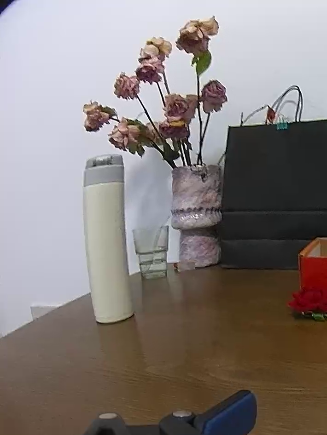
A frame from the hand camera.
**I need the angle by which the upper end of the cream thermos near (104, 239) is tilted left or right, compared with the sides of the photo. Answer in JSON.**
{"direction": "left", "degrees": 4}

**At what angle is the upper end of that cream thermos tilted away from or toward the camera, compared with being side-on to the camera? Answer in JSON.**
{"direction": "toward", "degrees": 5}

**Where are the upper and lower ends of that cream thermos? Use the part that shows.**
(103, 155) and (115, 323)

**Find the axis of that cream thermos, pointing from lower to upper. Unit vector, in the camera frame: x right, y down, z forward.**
(-0.07, -1.00, -0.05)

